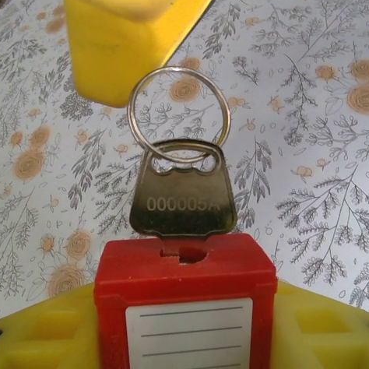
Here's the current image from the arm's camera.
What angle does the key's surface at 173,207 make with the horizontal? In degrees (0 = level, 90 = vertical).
25°

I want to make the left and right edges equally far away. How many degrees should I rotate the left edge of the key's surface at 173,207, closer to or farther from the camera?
turn it closer to the camera by 5°

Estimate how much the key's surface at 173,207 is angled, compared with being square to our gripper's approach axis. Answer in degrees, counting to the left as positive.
4

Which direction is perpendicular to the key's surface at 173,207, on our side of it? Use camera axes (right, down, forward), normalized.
x=-0.06, y=-0.06, z=-1.00

